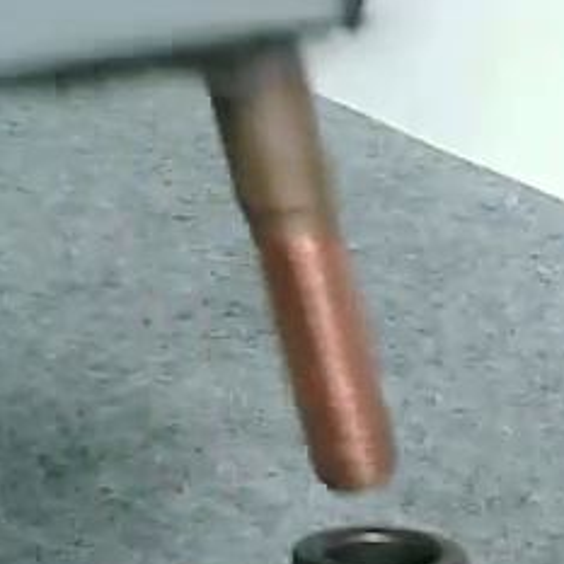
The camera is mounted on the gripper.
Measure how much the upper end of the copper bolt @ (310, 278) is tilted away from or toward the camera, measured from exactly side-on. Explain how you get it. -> Ends: upper (252, 49); lower (363, 489)
Axis, lower to upper (right, down, forward): [-0.24, -0.97, -0.01]
Result: Toward by 1°.
